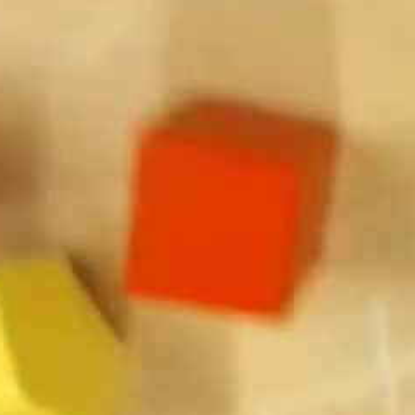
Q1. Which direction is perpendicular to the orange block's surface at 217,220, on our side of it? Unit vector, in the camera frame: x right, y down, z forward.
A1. x=-0.28, y=0.28, z=-0.92

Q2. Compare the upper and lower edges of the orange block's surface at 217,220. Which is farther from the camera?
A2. the lower edge

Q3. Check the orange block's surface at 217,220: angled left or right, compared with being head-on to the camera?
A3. left

